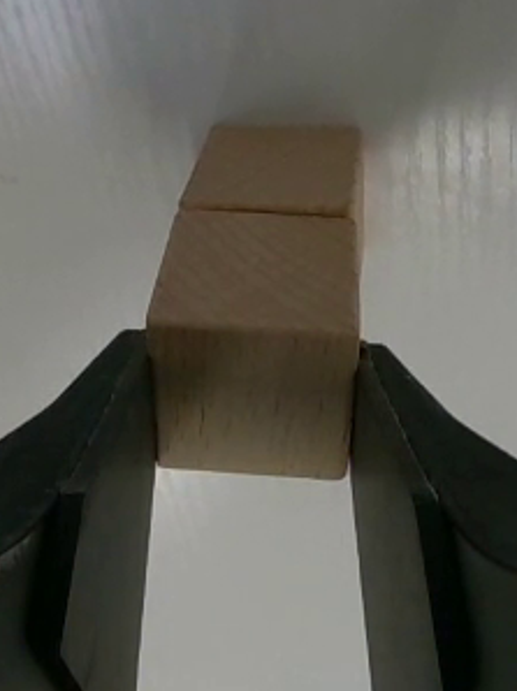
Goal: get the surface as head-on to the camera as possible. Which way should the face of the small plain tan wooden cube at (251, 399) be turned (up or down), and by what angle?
turn it up by 38 deg
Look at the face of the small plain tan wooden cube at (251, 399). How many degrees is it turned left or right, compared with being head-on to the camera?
left by 5 deg
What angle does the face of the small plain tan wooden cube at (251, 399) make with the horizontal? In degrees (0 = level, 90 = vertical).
8 deg
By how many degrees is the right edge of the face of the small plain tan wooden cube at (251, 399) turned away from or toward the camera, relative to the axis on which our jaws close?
toward by 4 deg
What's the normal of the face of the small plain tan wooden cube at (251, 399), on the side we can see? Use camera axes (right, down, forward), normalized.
[-0.07, 0.57, -0.82]
